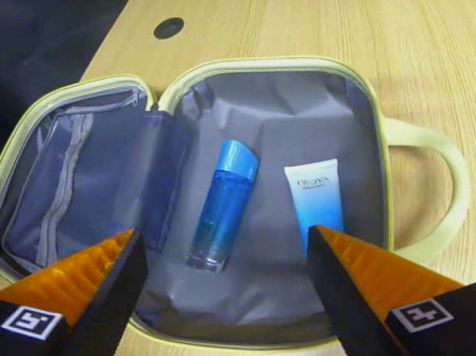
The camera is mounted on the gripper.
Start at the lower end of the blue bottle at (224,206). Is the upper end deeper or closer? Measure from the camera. deeper
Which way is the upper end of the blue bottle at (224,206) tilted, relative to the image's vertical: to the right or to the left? right
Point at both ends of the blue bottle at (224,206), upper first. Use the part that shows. (245,143) and (202,270)
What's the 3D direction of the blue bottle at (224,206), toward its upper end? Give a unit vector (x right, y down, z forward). (0.26, -0.93, 0.26)
